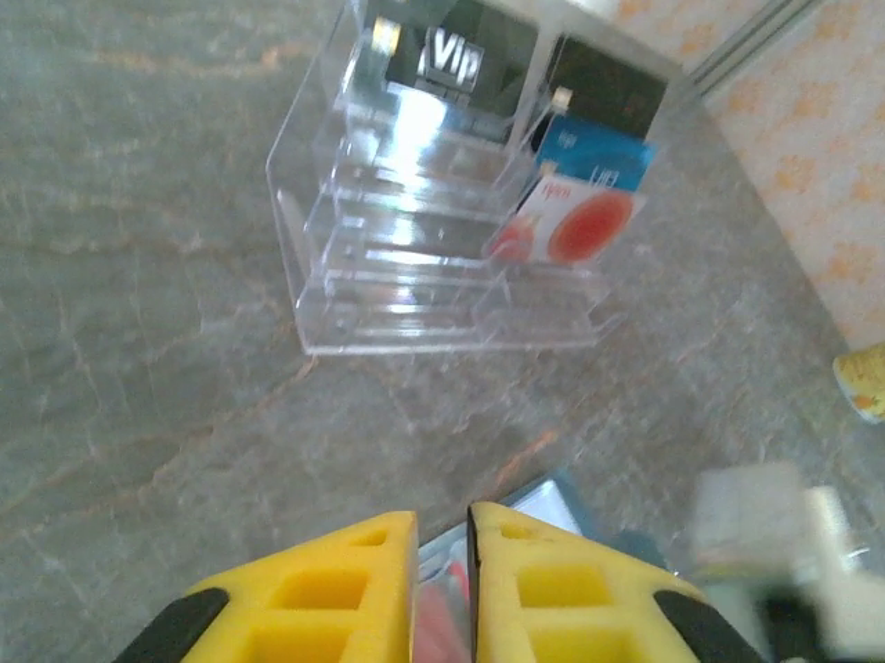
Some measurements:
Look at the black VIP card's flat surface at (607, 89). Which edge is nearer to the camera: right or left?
left
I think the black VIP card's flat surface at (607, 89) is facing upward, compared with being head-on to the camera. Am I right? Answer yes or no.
no
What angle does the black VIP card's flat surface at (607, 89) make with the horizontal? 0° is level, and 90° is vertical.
55°
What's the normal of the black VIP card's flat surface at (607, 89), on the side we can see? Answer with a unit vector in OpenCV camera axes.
[0.53, 0.48, -0.70]
